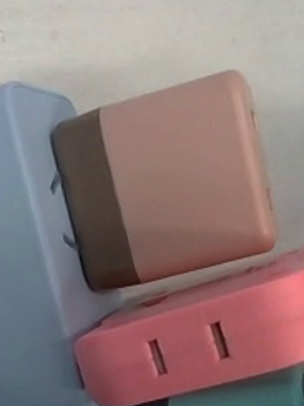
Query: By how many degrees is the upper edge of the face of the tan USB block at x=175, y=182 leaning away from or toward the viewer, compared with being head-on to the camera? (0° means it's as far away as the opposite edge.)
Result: 6 degrees away
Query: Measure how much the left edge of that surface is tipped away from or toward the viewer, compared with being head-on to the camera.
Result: 7 degrees away
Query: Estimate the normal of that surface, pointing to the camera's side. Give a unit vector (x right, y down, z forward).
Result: x=-0.16, y=-0.08, z=-0.98
